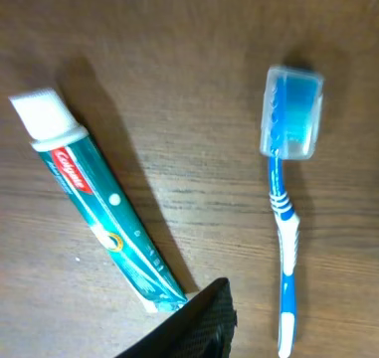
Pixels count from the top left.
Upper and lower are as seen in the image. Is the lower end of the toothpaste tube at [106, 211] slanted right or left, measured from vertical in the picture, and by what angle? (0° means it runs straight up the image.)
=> Right by 34°.
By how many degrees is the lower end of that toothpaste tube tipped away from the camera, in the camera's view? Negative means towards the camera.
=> 28
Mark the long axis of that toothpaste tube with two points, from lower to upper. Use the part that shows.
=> [173, 312] and [27, 93]
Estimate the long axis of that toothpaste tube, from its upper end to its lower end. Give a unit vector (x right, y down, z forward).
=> x=0.35, y=0.83, z=0.43
